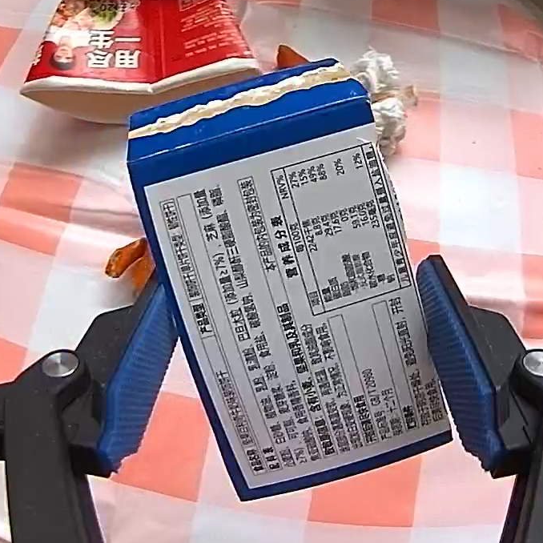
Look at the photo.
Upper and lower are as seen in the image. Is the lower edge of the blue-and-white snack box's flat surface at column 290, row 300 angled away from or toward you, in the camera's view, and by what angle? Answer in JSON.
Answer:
{"direction": "away", "degrees": 12}
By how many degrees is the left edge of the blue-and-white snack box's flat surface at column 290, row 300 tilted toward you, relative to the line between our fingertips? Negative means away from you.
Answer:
3
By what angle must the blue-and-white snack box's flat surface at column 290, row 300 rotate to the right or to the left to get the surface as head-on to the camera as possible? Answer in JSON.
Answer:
{"turn": "left", "degrees": 2}
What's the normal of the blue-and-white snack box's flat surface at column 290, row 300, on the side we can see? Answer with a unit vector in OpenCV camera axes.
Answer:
[0.00, 0.14, -0.99]
